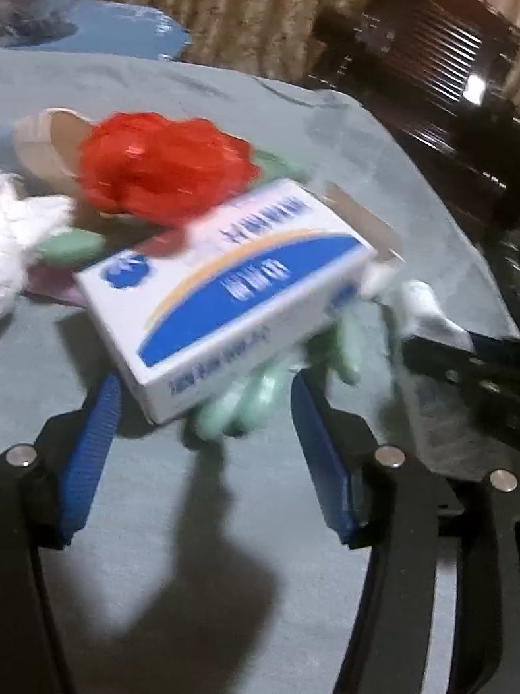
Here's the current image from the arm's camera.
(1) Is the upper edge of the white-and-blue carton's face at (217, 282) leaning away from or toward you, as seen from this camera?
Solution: Away from me
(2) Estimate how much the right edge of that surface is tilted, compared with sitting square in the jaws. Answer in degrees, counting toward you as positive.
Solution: 1
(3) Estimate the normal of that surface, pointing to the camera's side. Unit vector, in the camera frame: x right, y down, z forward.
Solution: [0.10, -0.50, -0.86]
